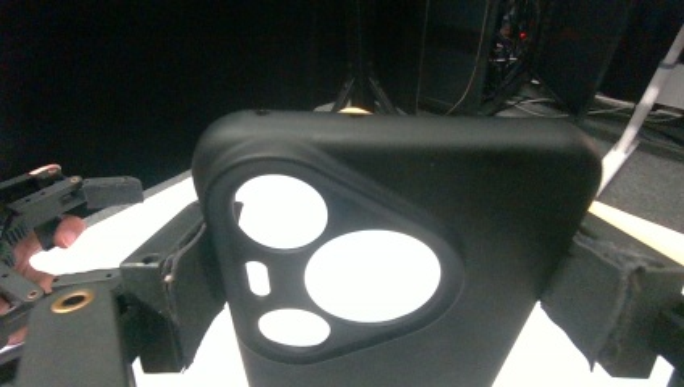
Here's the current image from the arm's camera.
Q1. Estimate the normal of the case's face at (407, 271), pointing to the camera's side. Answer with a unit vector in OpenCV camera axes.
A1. (-0.01, 0.46, -0.89)

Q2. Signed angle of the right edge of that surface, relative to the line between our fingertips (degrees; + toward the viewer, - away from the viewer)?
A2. 1

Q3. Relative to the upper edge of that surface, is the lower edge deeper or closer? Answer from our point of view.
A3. Deeper

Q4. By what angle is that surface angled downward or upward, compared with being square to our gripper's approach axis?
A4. Downward by 10°

